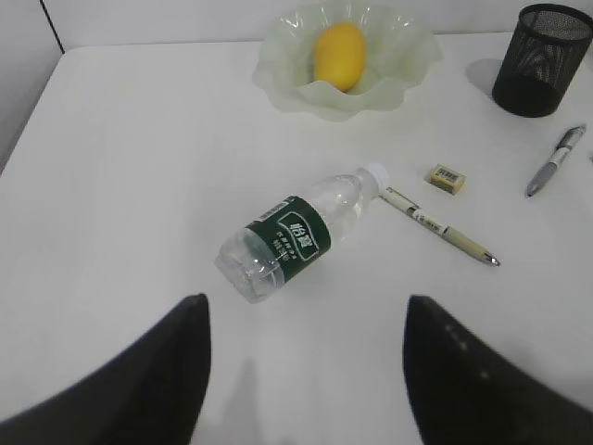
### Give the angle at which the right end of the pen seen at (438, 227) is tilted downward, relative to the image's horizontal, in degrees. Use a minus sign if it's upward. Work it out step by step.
Ends: right (498, 266); left (383, 191)
Result: 33

